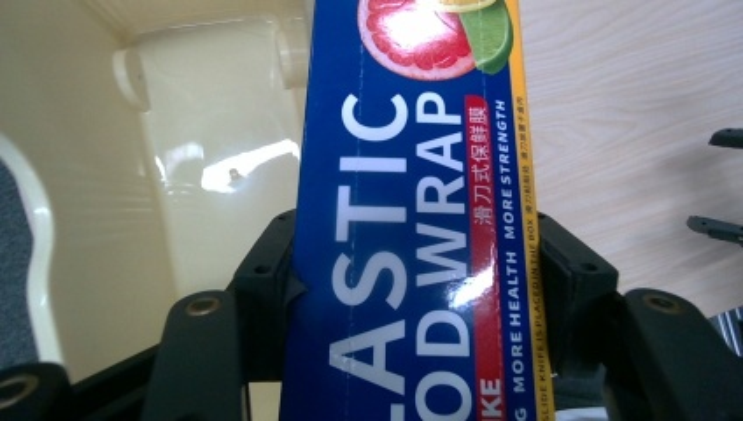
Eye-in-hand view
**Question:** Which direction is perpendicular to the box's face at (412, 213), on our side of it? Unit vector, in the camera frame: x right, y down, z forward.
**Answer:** x=0.01, y=-0.27, z=-0.96

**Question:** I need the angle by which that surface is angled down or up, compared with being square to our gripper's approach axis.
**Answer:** 33 degrees up

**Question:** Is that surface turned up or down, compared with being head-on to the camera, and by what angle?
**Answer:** 15 degrees up

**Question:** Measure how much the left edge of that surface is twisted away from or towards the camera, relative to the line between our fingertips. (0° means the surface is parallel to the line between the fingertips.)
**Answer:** 1 degree towards

